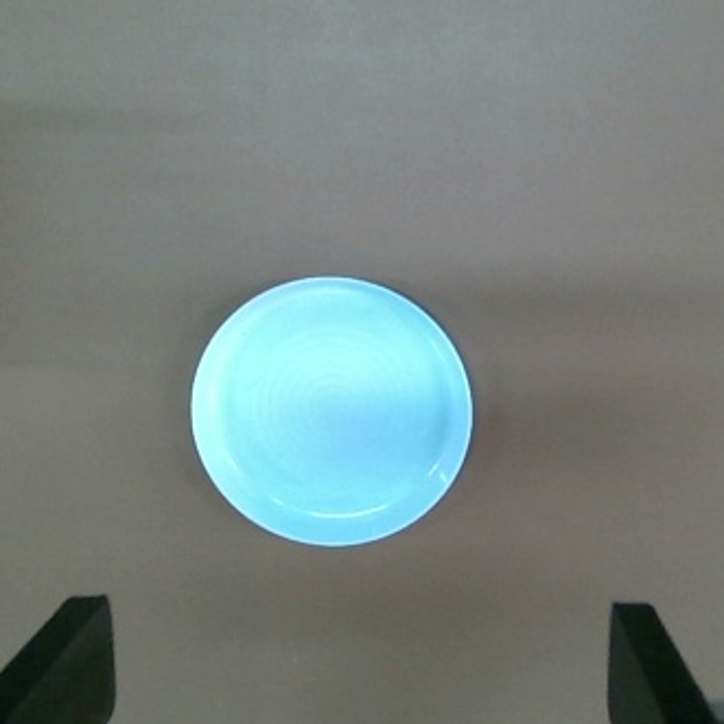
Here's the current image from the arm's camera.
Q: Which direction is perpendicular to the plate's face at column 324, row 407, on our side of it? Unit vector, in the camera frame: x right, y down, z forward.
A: x=-0.06, y=0.23, z=-0.97
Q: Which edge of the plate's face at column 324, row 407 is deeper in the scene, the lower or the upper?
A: lower
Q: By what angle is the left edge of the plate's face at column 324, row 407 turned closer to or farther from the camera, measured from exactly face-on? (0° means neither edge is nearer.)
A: 6° farther
